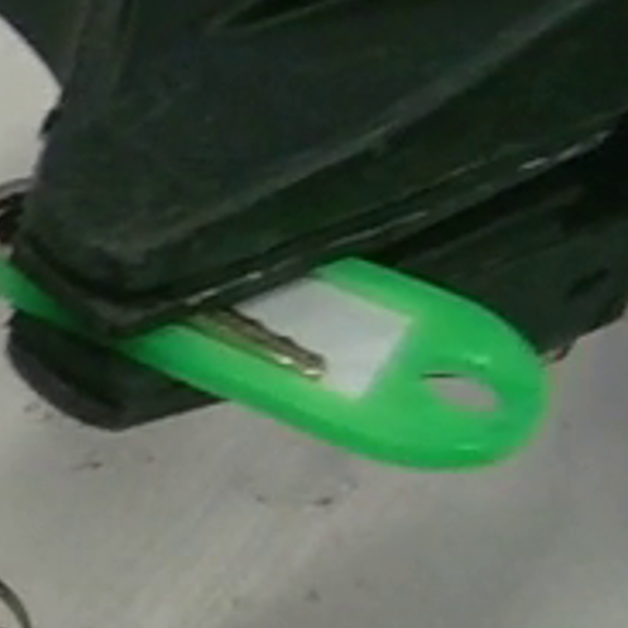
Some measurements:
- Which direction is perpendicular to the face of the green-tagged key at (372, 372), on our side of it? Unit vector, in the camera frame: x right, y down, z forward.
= (0.23, -0.71, -0.66)
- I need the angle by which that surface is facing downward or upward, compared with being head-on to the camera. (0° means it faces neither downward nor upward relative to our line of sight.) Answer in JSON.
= {"direction": "up", "degrees": 45}
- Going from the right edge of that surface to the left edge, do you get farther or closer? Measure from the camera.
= Closer.
